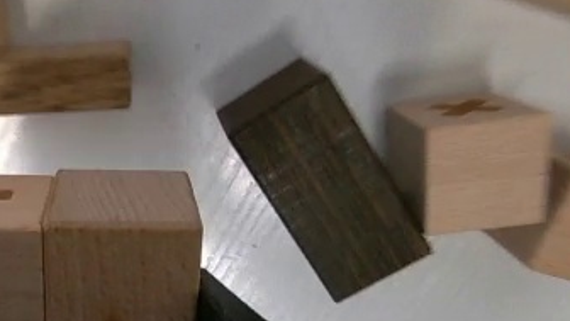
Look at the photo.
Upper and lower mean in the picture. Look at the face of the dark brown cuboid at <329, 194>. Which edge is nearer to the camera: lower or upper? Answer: The upper edge
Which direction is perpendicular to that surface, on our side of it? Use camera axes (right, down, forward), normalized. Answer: [0.18, 0.28, -0.94]
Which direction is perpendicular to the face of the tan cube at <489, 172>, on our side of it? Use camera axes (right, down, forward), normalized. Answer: [0.19, 0.28, -0.94]
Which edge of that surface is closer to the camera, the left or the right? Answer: The left edge
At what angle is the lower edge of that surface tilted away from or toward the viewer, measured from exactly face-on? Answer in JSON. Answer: {"direction": "away", "degrees": 19}
